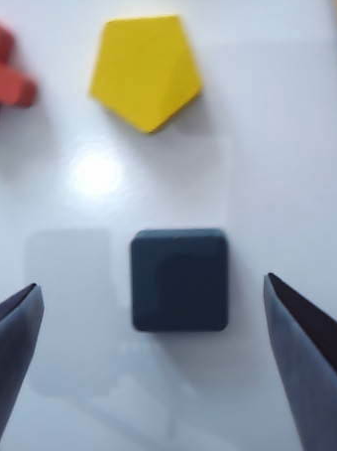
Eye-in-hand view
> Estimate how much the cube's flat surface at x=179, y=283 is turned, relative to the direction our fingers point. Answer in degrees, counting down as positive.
-18
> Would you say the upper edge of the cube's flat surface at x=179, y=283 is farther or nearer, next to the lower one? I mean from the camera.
nearer
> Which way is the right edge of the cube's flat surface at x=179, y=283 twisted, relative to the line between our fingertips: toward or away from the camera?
toward
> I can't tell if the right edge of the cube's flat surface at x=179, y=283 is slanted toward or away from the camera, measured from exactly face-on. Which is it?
toward
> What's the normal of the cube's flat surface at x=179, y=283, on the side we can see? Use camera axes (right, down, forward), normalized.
x=-0.20, y=0.13, z=-0.97
